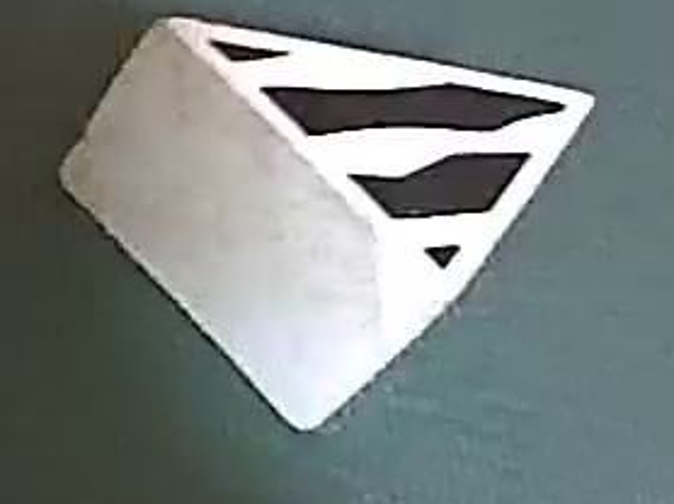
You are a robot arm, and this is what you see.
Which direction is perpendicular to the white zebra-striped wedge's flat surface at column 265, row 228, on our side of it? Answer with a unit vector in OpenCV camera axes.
[-0.49, 0.50, -0.72]
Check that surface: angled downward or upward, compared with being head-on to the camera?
Downward
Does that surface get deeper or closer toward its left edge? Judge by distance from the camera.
Deeper
